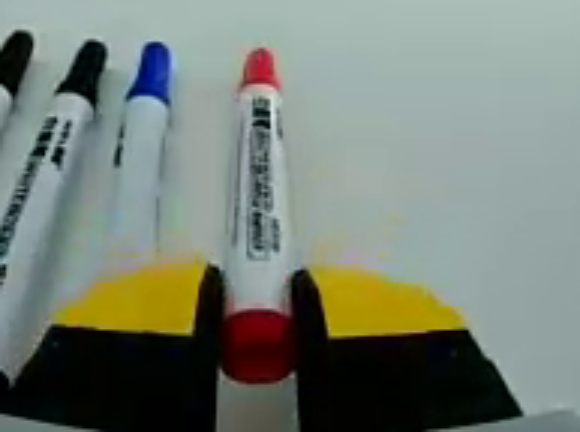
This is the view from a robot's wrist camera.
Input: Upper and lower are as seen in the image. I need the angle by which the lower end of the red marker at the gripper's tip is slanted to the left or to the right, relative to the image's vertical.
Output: 0°
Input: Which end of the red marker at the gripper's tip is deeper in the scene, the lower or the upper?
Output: upper
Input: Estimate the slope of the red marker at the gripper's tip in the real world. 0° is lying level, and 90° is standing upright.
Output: 14°
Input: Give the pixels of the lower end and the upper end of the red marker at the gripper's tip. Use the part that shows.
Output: <260, 385> and <259, 49>
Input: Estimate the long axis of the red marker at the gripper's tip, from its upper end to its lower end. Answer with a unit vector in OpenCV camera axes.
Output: [0.04, 0.58, -0.81]
